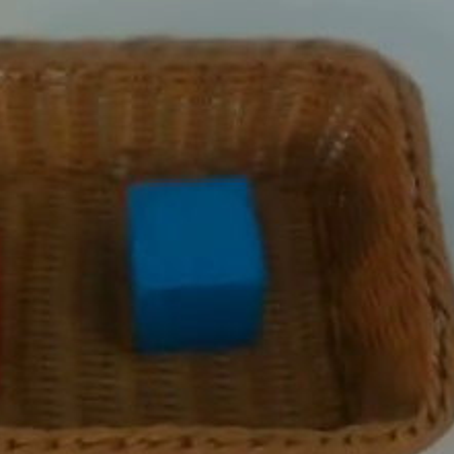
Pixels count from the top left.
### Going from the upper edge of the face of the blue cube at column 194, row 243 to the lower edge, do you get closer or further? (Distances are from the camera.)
closer

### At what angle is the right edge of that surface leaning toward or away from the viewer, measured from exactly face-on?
away by 4°

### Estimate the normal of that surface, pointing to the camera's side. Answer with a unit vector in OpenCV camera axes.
(0.08, -0.58, -0.81)

